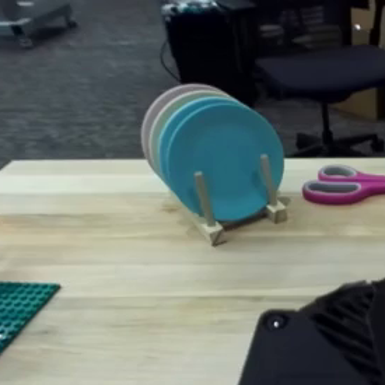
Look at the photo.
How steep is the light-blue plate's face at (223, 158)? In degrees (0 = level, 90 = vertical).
79 degrees.

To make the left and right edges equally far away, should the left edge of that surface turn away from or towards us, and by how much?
Turn it away from us by 20 degrees.

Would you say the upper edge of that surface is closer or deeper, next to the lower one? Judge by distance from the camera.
Closer.

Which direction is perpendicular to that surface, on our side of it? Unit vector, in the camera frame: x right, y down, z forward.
x=0.28, y=0.20, z=-0.94

